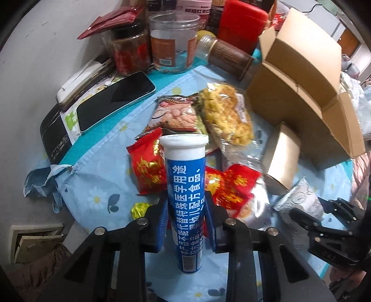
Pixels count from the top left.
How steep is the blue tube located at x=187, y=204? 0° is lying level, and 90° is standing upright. 32°.
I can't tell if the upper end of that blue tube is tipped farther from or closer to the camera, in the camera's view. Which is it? Closer.
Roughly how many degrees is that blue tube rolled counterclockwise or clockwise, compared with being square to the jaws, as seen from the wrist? CCW by 3°.
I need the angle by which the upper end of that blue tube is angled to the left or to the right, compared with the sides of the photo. Left by 3°.
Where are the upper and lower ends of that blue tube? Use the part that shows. x=184, y=133 and x=190, y=273
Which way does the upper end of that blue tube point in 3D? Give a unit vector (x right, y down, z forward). x=-0.04, y=-0.98, z=-0.21
